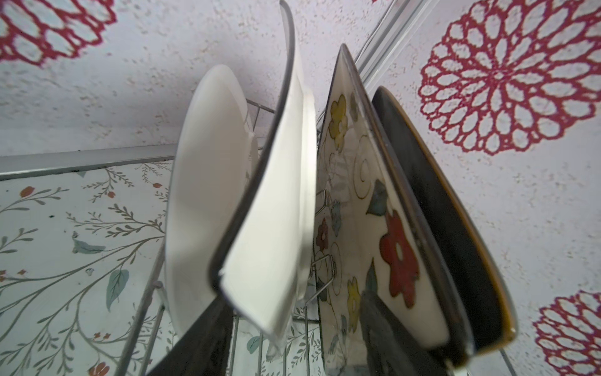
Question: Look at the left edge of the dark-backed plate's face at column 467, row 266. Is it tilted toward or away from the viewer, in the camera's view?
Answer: away

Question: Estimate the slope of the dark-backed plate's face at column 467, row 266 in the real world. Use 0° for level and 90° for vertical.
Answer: 73 degrees

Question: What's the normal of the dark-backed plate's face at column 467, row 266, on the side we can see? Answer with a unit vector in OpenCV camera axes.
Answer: (-0.98, -0.13, -0.13)

